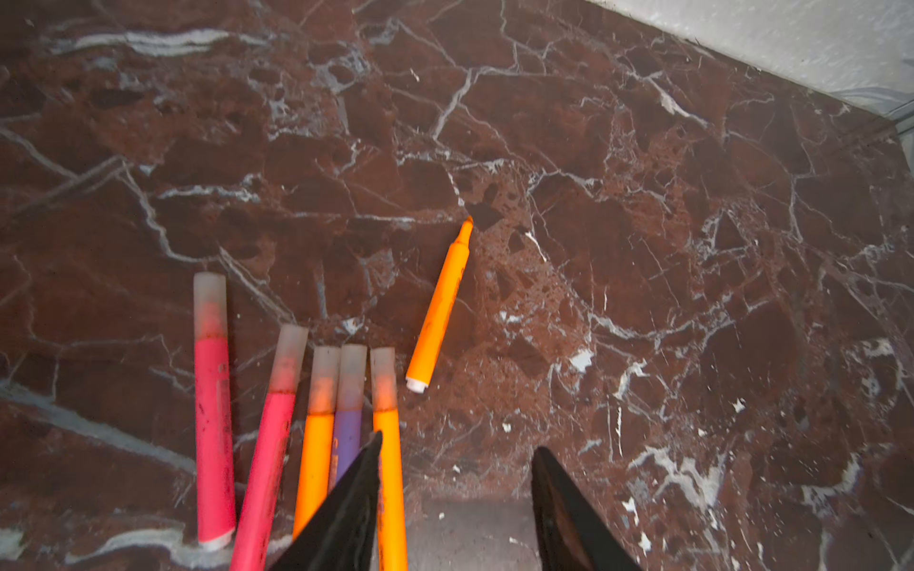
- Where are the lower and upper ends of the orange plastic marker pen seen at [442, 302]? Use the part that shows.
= [413, 391] and [470, 216]
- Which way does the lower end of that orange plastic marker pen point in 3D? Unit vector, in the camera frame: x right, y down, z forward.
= [-0.30, 0.88, -0.36]
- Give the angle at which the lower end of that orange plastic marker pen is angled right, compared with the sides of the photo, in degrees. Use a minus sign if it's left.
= -18
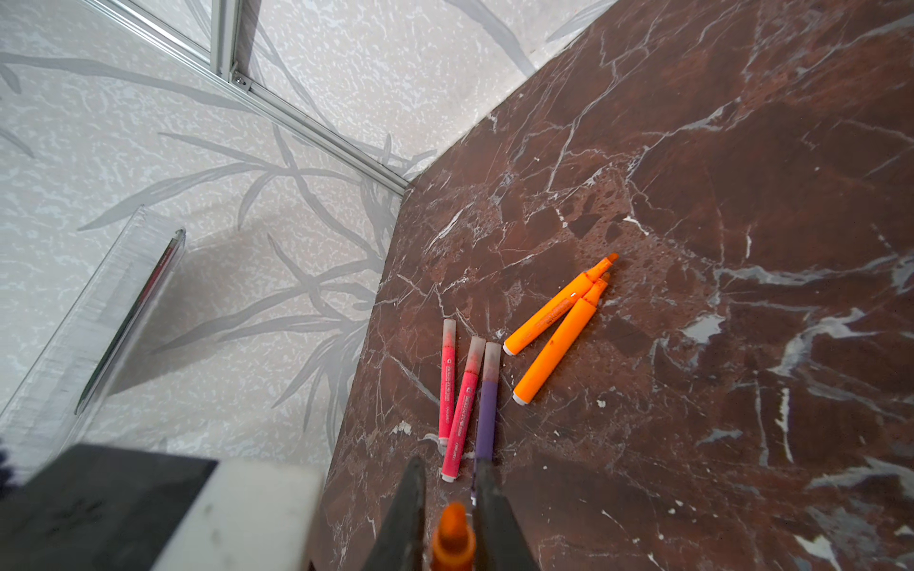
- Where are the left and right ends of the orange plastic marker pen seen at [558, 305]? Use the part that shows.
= [505, 352] and [616, 254]
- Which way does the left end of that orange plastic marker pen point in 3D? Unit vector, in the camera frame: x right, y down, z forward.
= [-0.62, 0.66, 0.43]
